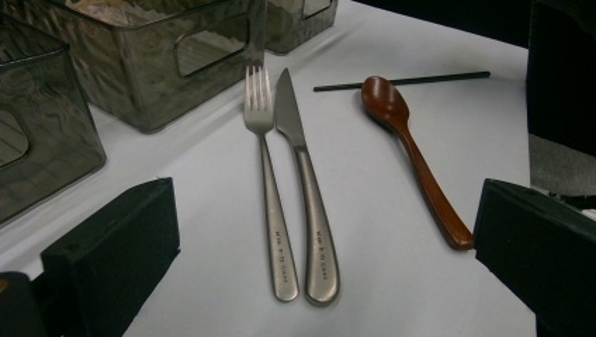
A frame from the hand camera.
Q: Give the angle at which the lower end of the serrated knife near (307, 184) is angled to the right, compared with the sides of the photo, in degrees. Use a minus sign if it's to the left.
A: 13
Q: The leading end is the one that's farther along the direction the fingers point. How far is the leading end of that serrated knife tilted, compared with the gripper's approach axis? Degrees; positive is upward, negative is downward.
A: 29
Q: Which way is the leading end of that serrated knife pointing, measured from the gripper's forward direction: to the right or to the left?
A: to the left
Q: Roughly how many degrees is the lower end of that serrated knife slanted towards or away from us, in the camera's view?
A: 47° towards us
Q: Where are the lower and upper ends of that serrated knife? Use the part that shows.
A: (335, 303) and (279, 70)
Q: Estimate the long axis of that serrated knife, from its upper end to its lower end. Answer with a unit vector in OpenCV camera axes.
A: (0.16, 0.71, -0.68)
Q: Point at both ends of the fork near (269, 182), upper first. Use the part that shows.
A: (251, 66) and (287, 301)
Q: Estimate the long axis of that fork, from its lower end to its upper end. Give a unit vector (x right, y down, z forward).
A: (-0.18, -0.71, 0.68)
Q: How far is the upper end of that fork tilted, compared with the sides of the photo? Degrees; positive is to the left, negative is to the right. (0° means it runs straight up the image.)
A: 9
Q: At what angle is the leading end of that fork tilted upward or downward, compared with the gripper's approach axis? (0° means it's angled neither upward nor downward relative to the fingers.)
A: 29° upward
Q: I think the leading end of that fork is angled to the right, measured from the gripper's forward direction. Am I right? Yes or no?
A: no
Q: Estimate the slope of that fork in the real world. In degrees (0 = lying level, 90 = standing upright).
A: 0°
